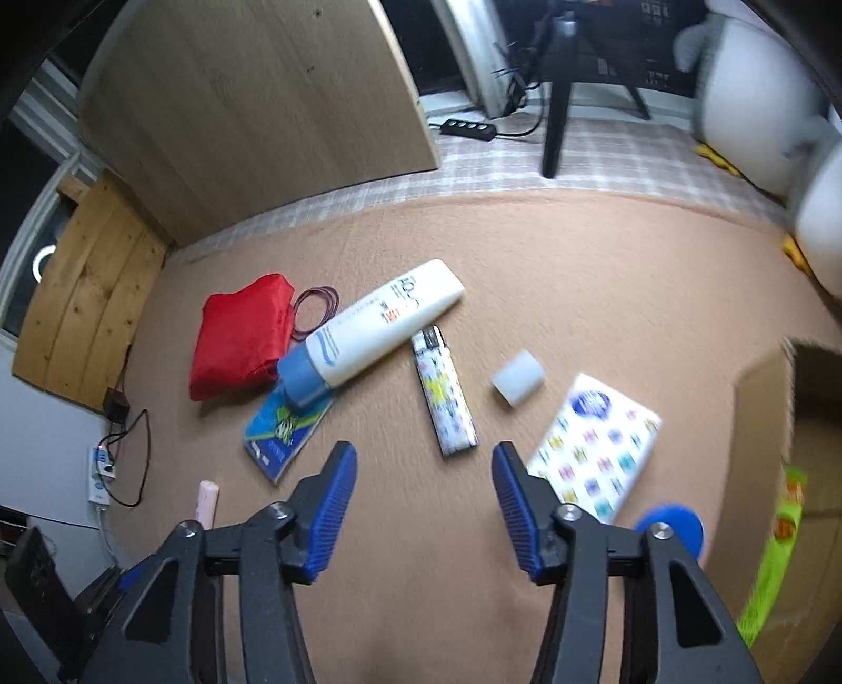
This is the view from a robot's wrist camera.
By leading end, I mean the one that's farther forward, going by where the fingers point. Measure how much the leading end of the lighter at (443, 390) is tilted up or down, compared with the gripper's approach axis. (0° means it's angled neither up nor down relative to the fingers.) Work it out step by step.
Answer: Ends: upper (423, 328); lower (462, 452)
Axis, lower to upper (right, down, forward): (-0.26, -0.84, 0.48)
Fingers: (0.00, -0.19, 0.98)
Result: Up by 50°
